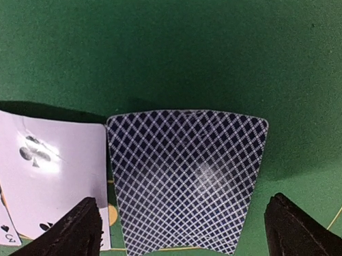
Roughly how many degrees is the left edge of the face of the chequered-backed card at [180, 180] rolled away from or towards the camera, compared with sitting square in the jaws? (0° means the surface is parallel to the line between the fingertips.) 6 degrees towards
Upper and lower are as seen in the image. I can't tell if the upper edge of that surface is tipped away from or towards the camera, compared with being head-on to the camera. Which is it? towards
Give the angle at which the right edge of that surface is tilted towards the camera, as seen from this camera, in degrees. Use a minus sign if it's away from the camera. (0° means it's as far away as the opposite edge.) -8
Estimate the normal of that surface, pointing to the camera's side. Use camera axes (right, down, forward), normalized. x=0.07, y=0.42, z=-0.91
